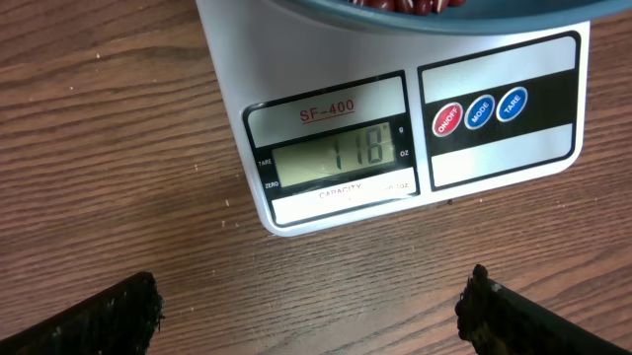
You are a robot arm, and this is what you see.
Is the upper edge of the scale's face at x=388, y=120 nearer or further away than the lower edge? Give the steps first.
Normal (right, down, forward): [0.06, 0.30, -0.95]
Result: Nearer.
